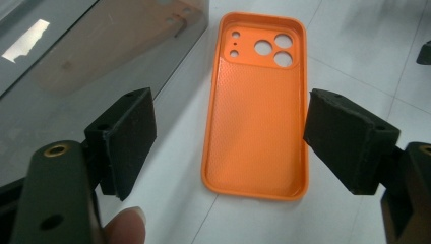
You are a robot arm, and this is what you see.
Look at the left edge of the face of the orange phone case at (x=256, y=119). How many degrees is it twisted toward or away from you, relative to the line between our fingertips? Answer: 2 deg toward
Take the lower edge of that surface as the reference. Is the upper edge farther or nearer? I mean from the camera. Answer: farther
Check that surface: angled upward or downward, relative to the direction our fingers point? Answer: up
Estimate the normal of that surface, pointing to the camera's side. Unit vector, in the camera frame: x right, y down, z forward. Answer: [0.04, -0.32, -0.95]
